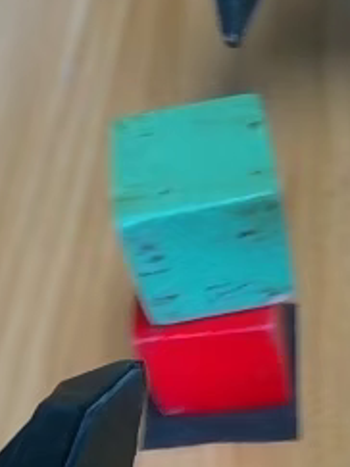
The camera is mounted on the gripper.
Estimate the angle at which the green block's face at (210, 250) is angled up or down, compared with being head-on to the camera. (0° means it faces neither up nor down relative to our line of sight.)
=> Down by 45 degrees
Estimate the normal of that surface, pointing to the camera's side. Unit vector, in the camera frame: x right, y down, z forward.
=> (0.04, 0.69, -0.73)
